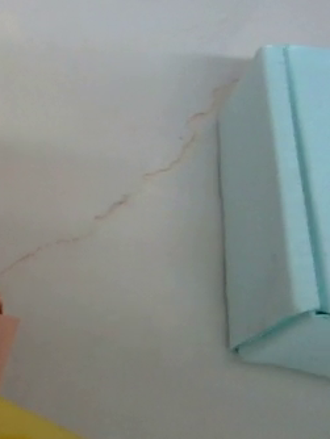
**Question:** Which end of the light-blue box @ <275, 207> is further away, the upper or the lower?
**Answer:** The upper end

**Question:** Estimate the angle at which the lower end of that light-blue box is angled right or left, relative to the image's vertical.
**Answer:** 0 deg

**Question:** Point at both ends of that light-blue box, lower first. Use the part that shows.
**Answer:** <274, 368> and <276, 45>

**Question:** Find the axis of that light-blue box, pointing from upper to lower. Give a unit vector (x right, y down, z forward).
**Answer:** x=-0.07, y=0.90, z=-0.44

